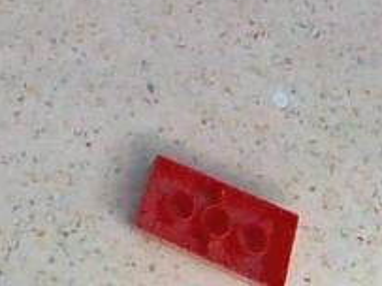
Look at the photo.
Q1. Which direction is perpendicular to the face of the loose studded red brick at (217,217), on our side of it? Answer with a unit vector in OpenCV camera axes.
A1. x=0.15, y=-0.09, z=-0.98

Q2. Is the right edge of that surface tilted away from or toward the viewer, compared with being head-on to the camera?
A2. Away

